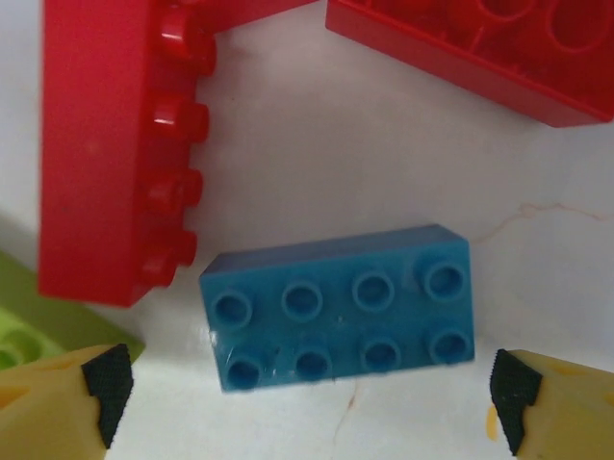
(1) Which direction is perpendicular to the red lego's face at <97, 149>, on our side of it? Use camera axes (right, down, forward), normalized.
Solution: (0.00, 0.19, -0.98)
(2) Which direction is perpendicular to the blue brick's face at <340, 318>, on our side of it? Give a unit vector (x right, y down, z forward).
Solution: (-0.02, 0.18, -0.98)
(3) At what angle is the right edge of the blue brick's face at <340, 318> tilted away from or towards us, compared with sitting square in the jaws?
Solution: 1° towards
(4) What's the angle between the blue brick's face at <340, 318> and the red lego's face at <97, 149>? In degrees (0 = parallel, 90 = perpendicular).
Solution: 1°
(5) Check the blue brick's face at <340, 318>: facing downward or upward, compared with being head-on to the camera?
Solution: down
